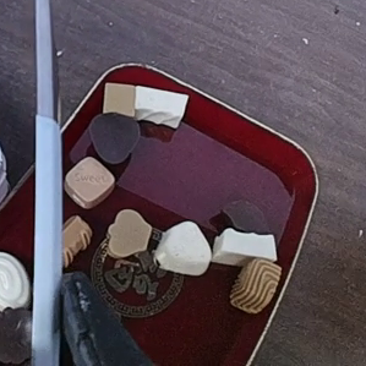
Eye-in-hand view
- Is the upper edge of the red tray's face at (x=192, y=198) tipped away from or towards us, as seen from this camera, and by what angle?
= Away from us by 21 degrees.
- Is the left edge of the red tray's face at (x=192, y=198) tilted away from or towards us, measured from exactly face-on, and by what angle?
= Towards us by 19 degrees.
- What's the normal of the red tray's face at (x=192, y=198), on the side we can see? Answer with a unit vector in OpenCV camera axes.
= [0.29, -0.38, -0.88]
